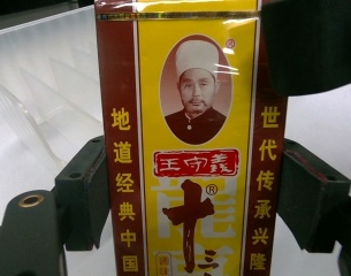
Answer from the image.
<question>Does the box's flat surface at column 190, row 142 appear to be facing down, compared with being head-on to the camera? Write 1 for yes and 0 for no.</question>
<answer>1</answer>
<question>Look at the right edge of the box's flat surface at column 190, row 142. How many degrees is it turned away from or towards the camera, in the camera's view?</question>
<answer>Away by 4°</answer>
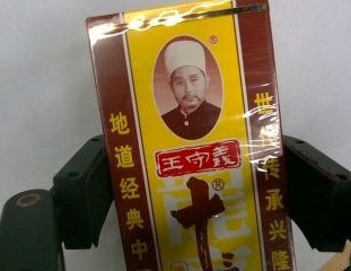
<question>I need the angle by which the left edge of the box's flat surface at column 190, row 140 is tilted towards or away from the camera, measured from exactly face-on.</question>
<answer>Towards by 6°</answer>
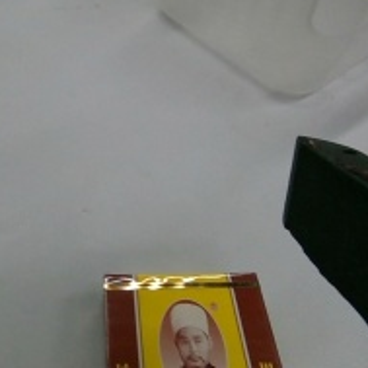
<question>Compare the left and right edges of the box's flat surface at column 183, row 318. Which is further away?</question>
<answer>Right</answer>
